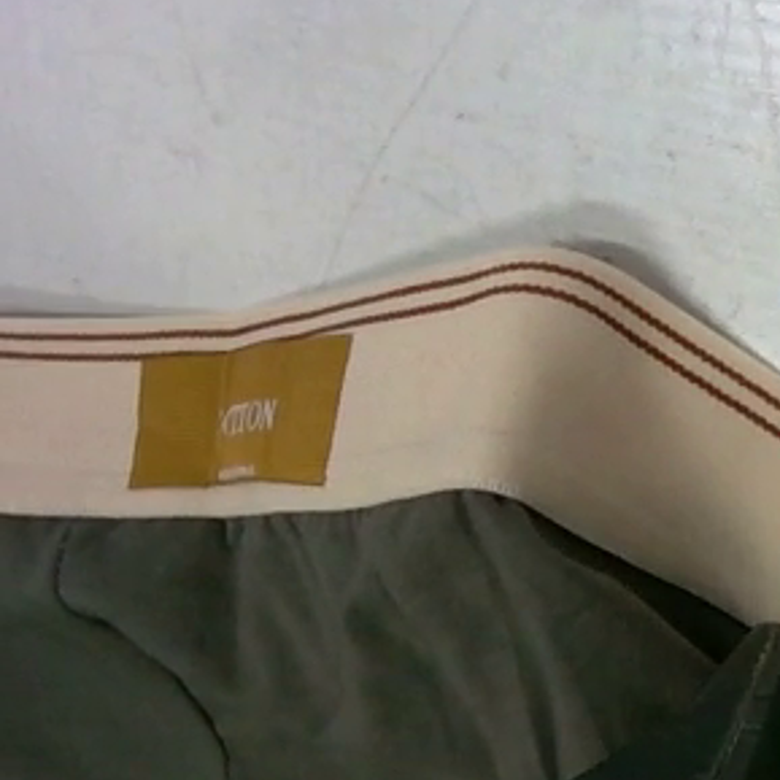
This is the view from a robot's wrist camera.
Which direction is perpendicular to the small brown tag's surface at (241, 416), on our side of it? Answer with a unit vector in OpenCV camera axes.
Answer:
(-0.64, 0.12, -0.76)
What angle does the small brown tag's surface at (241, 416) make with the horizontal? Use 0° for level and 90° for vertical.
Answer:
9 degrees
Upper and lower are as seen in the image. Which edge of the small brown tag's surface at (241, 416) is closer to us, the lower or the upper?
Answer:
upper
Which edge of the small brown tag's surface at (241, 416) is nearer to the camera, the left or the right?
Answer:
right
